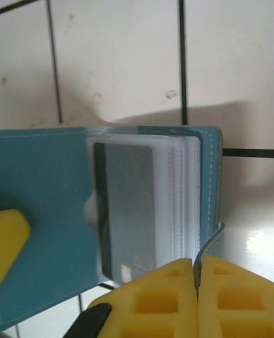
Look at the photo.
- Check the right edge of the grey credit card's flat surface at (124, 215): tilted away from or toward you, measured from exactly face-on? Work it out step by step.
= Normal (right, down, forward): [-0.72, 0.14, -0.68]
Result: Toward.
